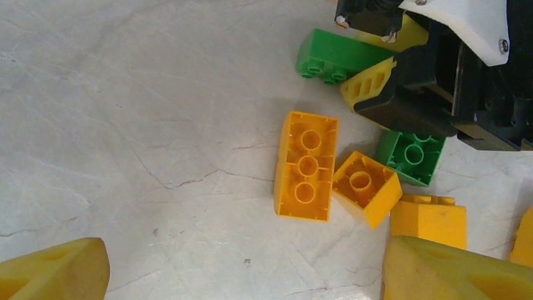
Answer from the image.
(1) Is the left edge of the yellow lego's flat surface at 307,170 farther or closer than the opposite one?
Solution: closer
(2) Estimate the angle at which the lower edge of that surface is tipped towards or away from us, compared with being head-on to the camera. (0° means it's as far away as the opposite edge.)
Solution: towards us by 2 degrees
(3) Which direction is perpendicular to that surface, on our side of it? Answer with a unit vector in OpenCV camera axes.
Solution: [0.12, -0.09, -0.99]
